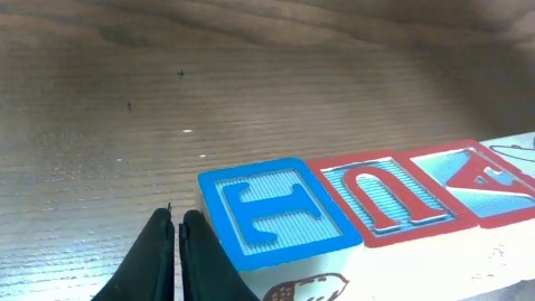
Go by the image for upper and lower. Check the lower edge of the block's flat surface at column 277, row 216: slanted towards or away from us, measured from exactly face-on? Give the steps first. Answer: Normal (right, down, forward): [0.15, -0.70, -0.70]
Result: towards
